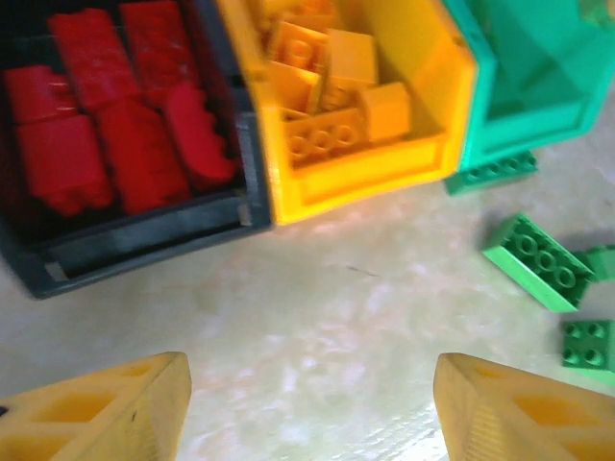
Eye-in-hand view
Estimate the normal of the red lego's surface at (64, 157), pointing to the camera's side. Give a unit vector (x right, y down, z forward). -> x=0.20, y=-0.26, z=-0.94
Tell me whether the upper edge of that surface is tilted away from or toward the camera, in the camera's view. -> Away from the camera.
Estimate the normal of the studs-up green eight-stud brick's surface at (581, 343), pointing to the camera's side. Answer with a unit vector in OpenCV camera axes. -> x=-0.91, y=-0.38, z=-0.14
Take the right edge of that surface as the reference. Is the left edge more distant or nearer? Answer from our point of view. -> More distant.
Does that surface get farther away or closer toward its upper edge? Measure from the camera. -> Farther away.
